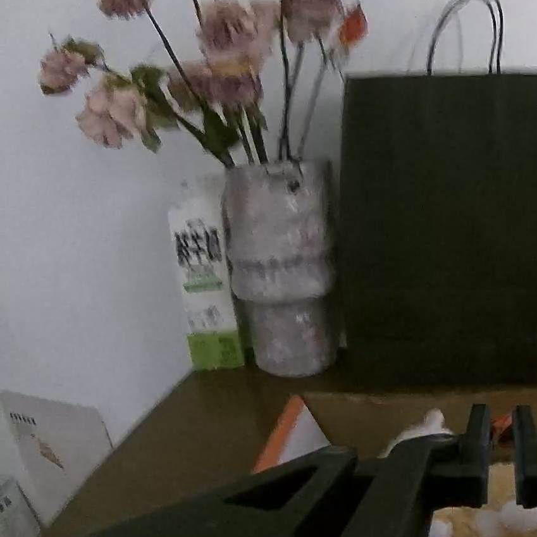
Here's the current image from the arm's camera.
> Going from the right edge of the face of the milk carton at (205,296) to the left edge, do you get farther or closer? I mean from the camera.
Farther.
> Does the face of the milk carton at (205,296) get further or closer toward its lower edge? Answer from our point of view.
Further.
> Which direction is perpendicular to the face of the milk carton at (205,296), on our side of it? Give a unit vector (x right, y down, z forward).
(-0.16, 0.20, -0.97)
